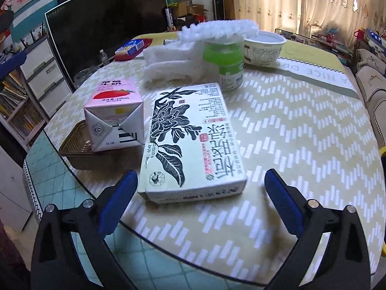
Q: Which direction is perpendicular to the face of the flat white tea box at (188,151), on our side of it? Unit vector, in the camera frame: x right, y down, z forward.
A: x=-0.15, y=-0.56, z=-0.81
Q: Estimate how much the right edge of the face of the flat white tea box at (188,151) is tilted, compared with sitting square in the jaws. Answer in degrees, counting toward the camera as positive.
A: 7
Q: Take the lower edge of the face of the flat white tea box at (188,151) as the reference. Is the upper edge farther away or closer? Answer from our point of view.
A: Farther away
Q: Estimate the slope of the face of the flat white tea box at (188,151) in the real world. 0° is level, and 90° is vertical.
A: 0 degrees
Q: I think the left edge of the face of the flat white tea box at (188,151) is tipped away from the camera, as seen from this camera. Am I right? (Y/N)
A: Y
